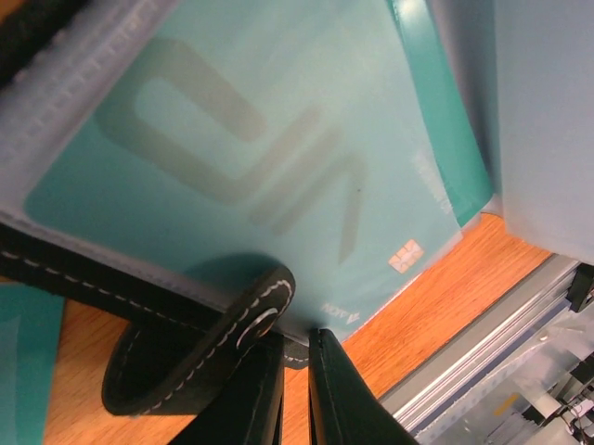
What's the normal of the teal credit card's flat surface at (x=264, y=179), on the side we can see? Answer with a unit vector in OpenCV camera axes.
(0.53, 0.47, -0.70)
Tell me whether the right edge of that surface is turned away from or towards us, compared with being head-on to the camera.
Away from us
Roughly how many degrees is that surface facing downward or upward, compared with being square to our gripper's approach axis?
8 degrees downward
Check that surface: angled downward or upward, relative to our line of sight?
Downward
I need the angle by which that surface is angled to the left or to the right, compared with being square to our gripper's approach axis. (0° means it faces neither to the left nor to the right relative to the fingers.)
33 degrees to the right
